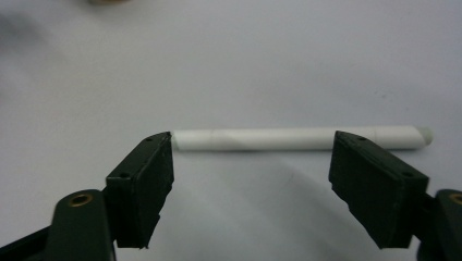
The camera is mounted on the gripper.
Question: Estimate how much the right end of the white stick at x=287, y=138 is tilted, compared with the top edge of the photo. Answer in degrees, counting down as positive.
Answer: -2

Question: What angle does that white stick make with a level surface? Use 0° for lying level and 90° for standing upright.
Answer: 1°

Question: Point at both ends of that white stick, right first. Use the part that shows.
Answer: x=431, y=131 and x=172, y=142

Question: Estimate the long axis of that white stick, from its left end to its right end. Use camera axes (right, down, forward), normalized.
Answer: [0.99, -0.05, -0.16]

